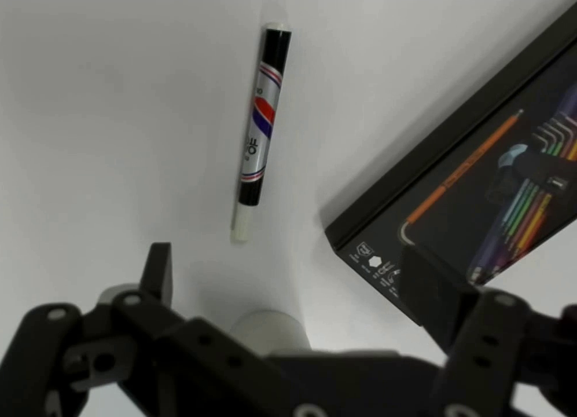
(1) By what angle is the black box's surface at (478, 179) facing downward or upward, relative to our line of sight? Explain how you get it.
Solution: Normal (right, down, forward): [0.10, 0.37, -0.92]
Result: 20° downward
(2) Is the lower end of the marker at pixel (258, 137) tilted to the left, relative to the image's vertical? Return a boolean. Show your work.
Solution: Ends: lower (240, 241); upper (278, 23)
Result: true
